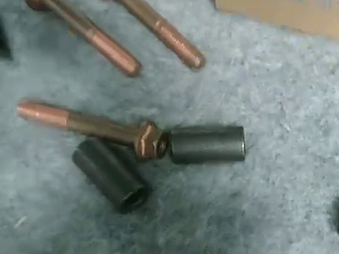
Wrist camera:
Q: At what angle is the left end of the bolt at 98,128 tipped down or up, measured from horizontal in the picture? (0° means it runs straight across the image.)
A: 15 deg up.
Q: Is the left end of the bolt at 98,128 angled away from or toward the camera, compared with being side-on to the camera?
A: Away from the camera.
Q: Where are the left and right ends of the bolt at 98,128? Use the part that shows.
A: 17,107 and 168,146
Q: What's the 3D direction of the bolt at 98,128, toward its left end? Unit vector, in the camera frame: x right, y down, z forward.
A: x=-0.89, y=-0.21, z=0.41
